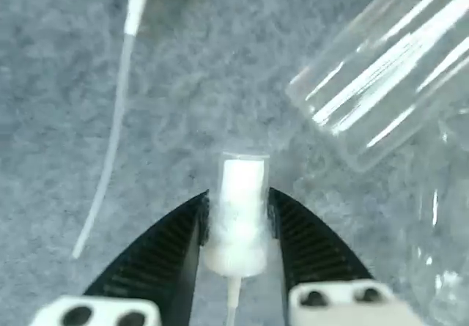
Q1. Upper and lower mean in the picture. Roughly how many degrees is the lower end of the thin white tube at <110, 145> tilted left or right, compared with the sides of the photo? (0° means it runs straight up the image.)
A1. left by 13 degrees

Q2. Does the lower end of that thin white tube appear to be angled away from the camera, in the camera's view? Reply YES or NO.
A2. YES

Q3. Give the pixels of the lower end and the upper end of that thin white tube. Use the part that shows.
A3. <84, 259> and <135, 36>

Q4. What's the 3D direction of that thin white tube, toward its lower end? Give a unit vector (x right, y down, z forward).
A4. [-0.34, 0.84, 0.43]

